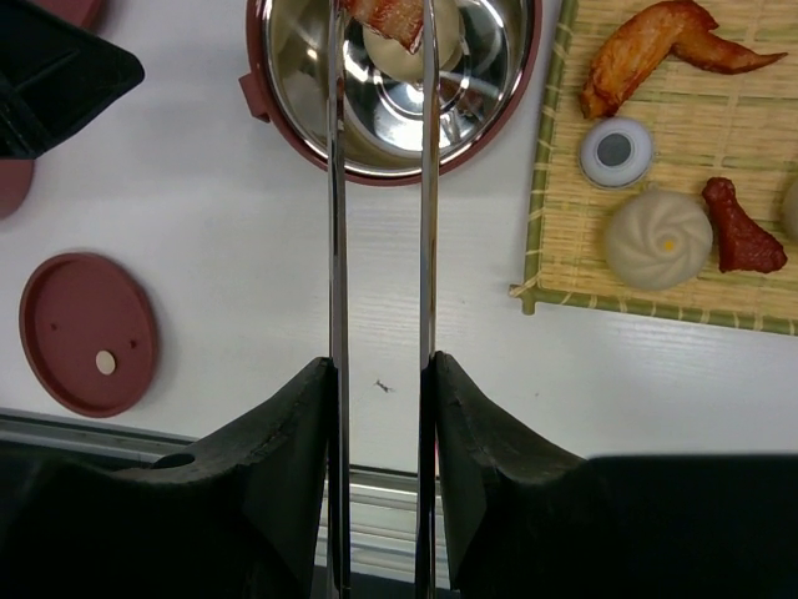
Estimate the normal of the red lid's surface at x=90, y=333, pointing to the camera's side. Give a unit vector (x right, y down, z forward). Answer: (-0.27, 0.19, -0.94)
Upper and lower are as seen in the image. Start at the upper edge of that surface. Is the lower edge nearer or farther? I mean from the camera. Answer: Farther.
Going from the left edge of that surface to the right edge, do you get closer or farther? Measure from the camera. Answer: Closer.
